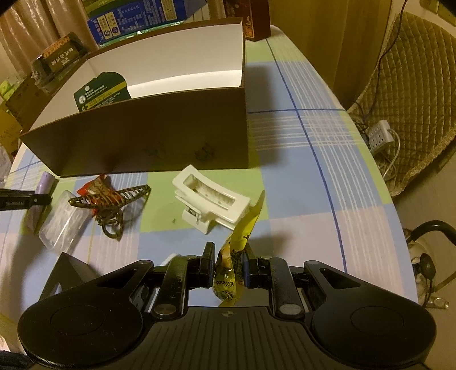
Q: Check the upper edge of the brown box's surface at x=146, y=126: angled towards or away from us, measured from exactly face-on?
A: Towards.
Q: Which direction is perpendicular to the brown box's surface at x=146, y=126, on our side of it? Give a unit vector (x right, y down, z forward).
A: x=-0.06, y=0.86, z=-0.50
